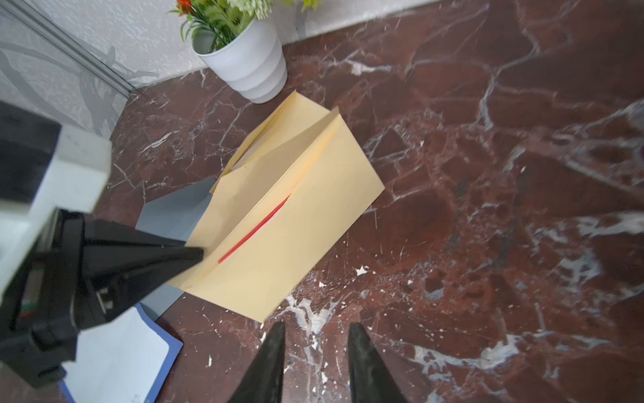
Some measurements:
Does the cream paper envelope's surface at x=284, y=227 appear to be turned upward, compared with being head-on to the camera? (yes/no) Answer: no
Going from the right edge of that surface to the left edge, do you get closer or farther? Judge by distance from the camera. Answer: closer
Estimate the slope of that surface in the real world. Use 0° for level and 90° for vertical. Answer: 73°
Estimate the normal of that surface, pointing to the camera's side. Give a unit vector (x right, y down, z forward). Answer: (0.50, 0.48, -0.72)
